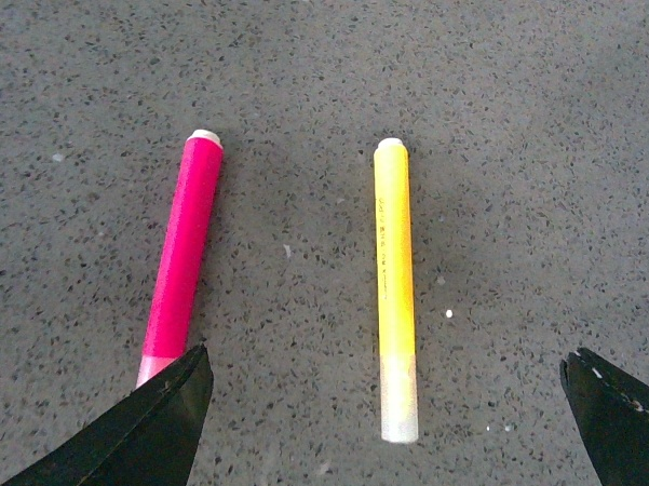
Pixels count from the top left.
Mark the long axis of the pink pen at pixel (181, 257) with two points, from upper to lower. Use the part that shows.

(206, 130) and (156, 387)

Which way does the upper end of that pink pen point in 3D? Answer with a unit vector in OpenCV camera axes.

x=0.13, y=-0.96, z=0.23

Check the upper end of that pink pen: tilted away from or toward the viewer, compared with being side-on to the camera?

away from the viewer

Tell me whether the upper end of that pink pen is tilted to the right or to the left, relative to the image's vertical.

to the right

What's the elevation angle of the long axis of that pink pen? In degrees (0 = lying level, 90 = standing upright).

1°

